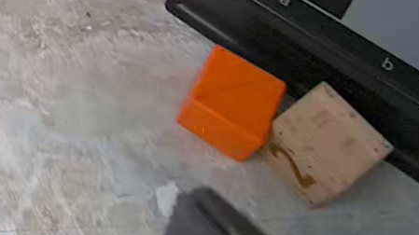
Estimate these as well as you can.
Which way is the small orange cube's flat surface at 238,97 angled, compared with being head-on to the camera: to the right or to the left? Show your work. Normal (right, down, forward): x=0.22, y=-0.34, z=-0.92
Result: To the right
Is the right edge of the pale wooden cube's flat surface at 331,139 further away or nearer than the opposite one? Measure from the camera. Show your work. Normal (right, down, forward): x=0.19, y=-0.31, z=-0.93
Result: Further away
